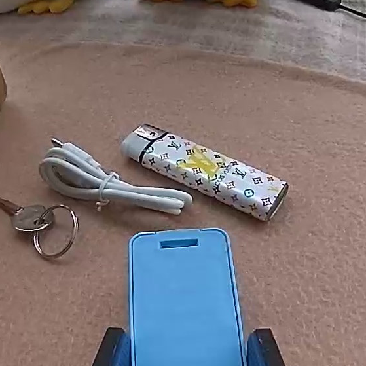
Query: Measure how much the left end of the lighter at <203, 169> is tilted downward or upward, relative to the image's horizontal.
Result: up by 25°
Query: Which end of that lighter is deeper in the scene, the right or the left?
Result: left
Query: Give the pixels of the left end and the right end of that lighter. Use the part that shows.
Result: <125, 134> and <281, 206>
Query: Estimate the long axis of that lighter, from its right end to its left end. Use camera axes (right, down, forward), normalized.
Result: x=-0.82, y=-0.40, z=0.40
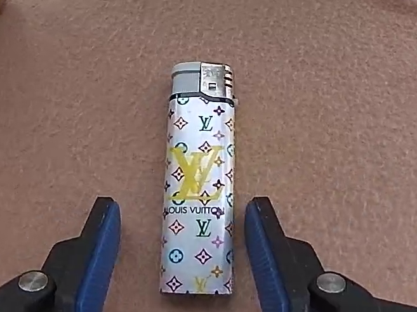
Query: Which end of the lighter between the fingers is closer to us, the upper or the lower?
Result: lower
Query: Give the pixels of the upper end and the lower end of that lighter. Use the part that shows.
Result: <202, 62> and <193, 295>
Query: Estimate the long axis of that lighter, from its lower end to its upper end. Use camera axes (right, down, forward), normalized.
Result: x=0.02, y=-0.95, z=0.30
